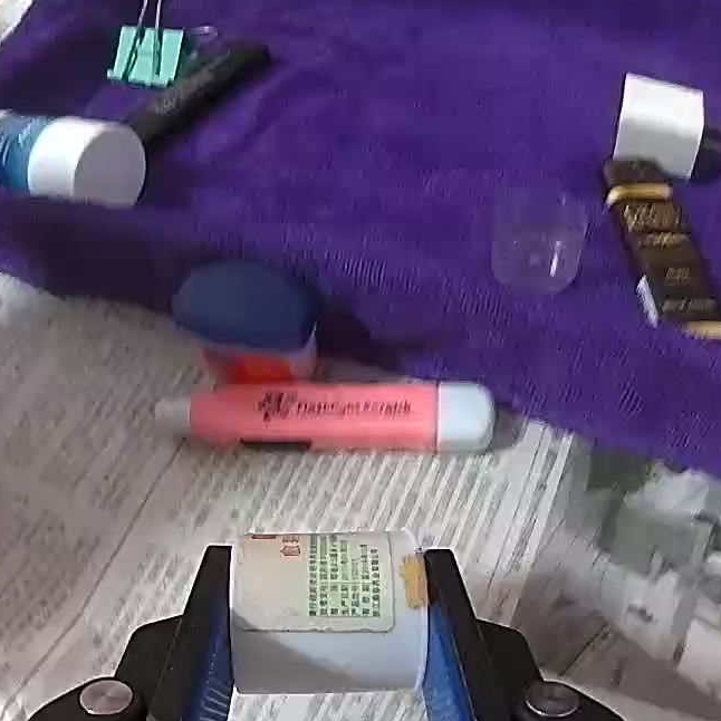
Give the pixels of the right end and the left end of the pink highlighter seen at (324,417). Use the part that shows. (494,415) and (155,419)
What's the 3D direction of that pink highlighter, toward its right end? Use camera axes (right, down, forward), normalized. x=0.99, y=-0.02, z=-0.10
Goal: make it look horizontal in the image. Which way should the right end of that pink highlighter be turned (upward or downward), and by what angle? turn it downward by 1°
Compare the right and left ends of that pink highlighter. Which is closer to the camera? the right end
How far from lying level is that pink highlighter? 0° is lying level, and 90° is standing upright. 0°
